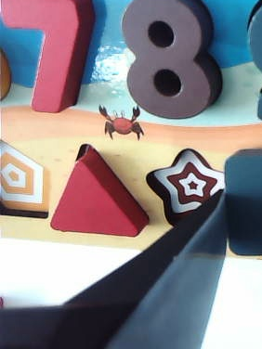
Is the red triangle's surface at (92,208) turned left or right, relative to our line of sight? Left.
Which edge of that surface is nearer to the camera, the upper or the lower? Upper.
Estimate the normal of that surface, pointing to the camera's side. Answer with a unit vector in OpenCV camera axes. [-0.45, 0.45, -0.77]
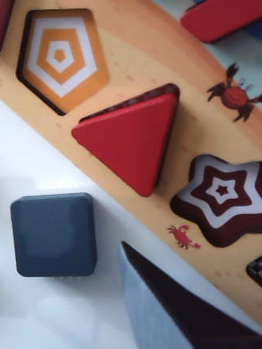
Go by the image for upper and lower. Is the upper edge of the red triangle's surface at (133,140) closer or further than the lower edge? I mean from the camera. Closer.
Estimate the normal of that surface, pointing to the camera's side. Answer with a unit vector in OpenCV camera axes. [-0.21, 0.35, -0.91]
